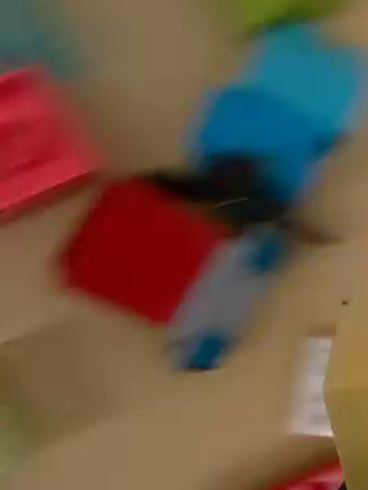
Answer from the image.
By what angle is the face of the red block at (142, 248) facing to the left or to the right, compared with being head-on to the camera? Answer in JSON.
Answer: {"direction": "left", "degrees": 16}
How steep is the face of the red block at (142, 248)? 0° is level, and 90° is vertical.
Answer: 6°
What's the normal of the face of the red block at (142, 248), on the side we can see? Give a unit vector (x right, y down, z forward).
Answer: [-0.21, 0.02, -0.98]
